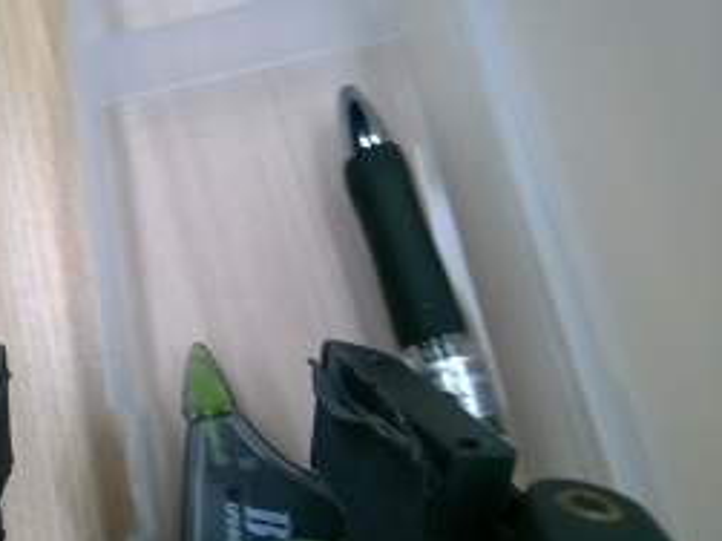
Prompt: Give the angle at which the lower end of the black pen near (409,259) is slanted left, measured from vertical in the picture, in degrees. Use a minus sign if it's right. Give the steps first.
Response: Ends: lower (469,436); upper (348,85)
Result: -19

